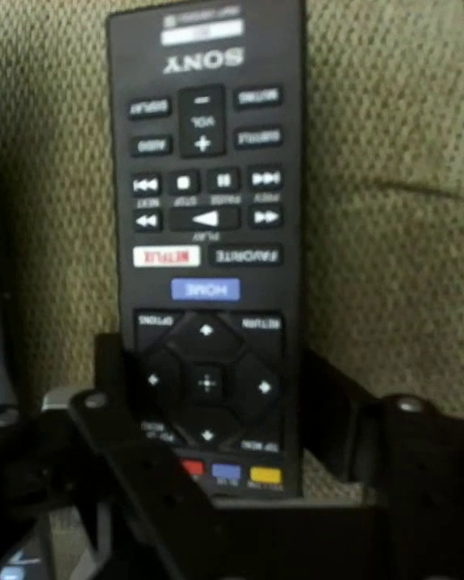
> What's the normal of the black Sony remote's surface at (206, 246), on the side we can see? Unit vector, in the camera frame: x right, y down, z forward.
x=-0.13, y=0.18, z=-0.98
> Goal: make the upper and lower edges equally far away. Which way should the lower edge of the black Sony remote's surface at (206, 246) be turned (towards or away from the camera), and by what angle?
turn it 7° towards the camera
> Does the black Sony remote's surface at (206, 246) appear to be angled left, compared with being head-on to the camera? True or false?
true
